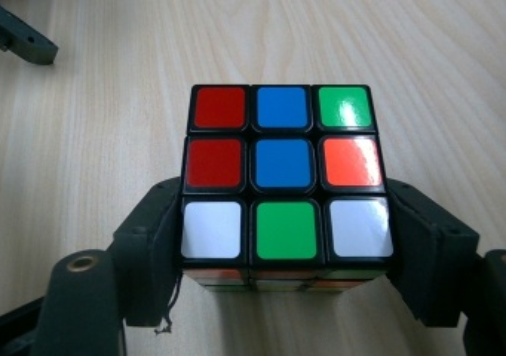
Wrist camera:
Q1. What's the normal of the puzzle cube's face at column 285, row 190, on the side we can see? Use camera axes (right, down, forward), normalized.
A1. [-0.02, -0.38, -0.93]

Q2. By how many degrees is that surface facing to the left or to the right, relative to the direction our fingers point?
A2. Left by 2 degrees

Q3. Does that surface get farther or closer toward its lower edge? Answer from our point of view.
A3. Closer

